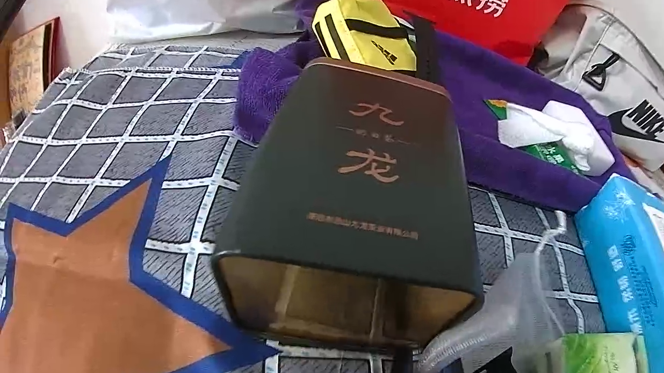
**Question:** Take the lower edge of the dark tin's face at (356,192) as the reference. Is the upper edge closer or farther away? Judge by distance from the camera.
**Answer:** farther away

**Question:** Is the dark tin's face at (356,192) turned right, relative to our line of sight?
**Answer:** yes

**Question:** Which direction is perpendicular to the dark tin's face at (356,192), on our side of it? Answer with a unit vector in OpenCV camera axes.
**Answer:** [0.13, -0.69, -0.72]

